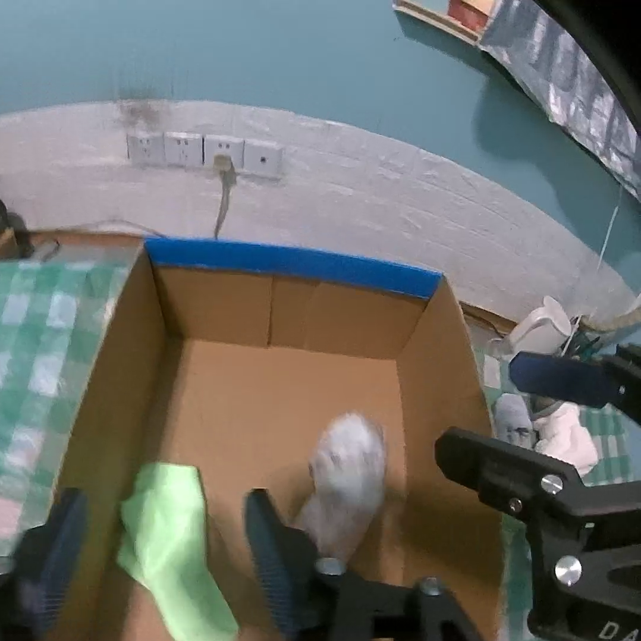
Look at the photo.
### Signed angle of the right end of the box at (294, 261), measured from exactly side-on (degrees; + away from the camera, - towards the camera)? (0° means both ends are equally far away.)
5

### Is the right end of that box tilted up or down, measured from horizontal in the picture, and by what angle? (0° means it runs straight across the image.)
Down by 7°

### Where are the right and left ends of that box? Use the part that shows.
(440, 289) and (145, 251)

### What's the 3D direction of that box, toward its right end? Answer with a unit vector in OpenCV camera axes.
[0.98, 0.12, 0.15]

